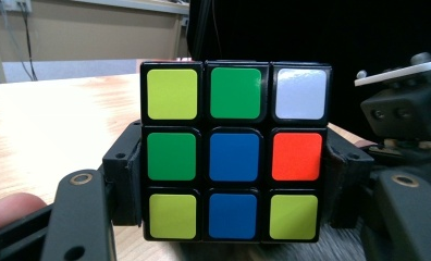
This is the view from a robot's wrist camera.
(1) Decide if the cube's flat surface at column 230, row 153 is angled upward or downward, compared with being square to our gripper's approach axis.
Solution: Up
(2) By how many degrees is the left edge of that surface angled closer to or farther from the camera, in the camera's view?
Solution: 5 degrees closer
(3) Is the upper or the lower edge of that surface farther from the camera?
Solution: Lower
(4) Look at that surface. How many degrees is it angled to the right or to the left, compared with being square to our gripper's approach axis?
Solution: 2 degrees left
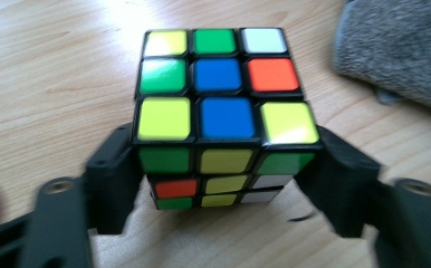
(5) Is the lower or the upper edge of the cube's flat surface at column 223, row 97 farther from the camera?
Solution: Upper
